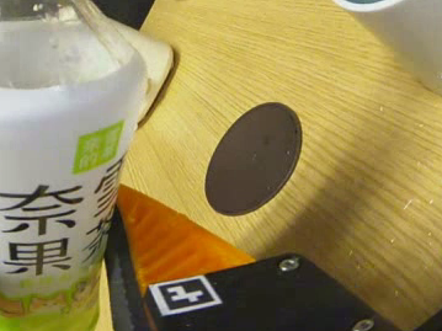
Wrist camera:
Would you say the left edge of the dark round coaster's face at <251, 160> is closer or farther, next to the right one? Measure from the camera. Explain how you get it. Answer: Normal (right, down, forward): x=-0.75, y=-0.21, z=-0.63
Result: farther
